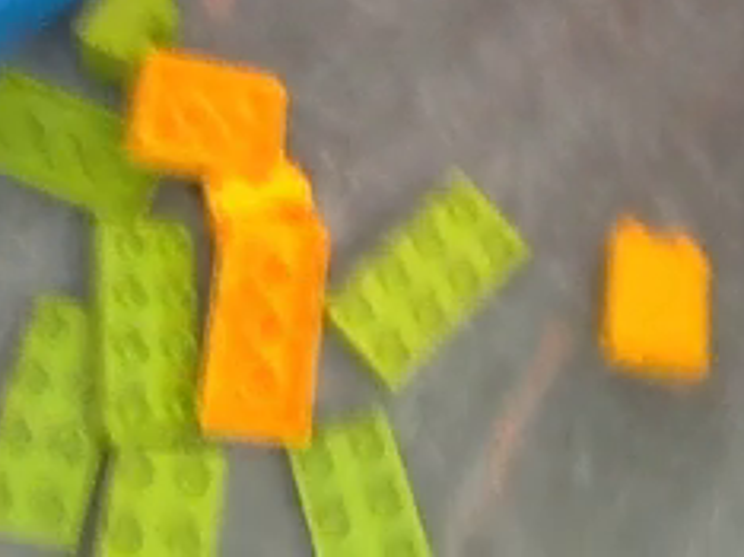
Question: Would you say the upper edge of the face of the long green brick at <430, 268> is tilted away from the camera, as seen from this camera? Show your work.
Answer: Normal (right, down, forward): (0.12, -0.28, -0.95)
Result: yep

